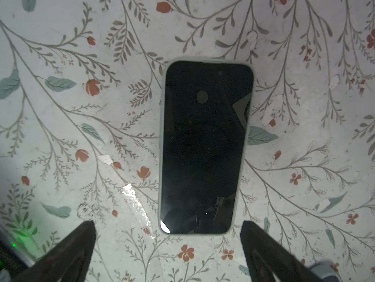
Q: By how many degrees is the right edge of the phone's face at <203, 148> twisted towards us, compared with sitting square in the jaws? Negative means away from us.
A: -2
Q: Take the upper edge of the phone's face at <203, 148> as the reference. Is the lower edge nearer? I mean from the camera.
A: No
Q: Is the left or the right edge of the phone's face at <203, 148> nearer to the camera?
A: Left
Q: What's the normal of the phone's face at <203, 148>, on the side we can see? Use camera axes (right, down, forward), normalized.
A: (0.14, 0.22, -0.96)
